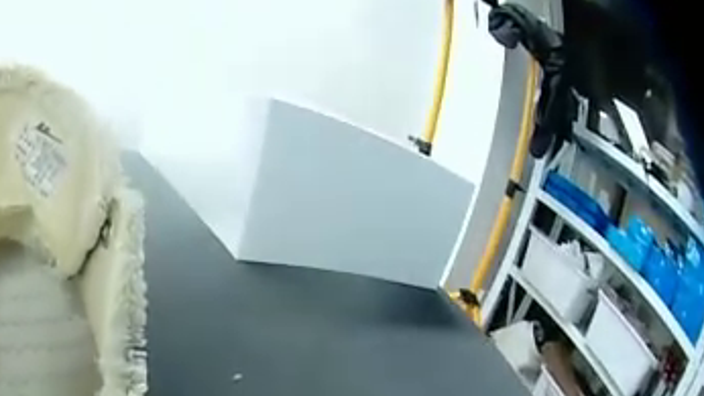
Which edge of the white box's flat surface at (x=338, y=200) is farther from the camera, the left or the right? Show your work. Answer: Normal (right, down, forward): (0.57, 0.36, -0.73)
Result: the right edge
